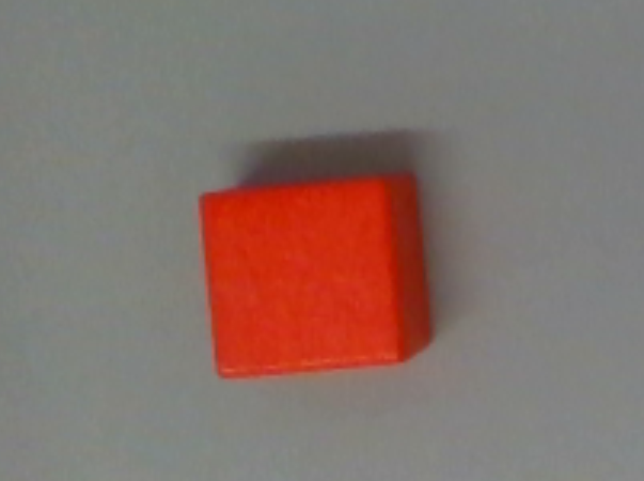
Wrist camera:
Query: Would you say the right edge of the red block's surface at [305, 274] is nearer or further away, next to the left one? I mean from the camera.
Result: Nearer
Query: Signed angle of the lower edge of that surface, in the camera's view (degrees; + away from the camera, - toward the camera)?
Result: 7
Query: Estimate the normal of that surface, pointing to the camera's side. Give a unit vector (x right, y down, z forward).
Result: x=-0.35, y=0.10, z=-0.93
